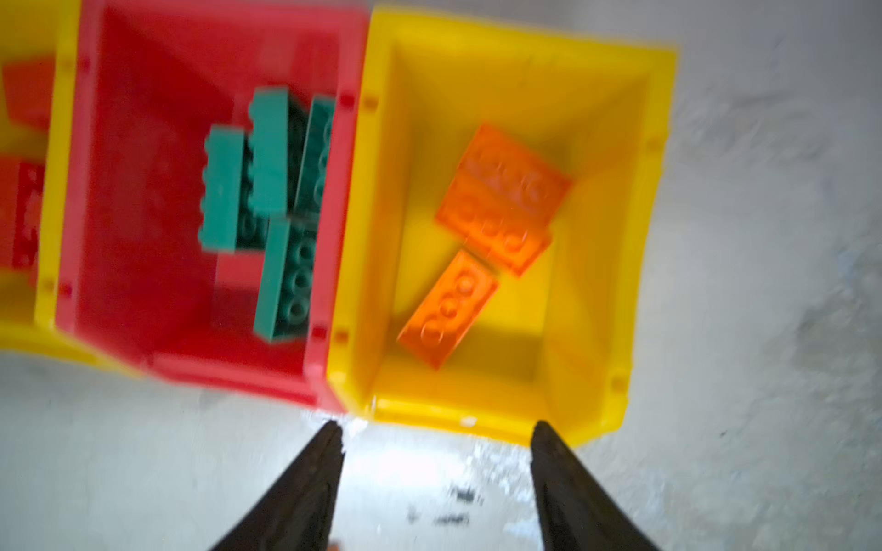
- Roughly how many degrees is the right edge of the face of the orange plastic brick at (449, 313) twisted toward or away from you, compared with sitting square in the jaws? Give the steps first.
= Normal (right, down, forward): [-0.02, 0.01, -1.00]
Line between the fingertips: [1.00, 0.00, 0.03]
Result: 3° toward
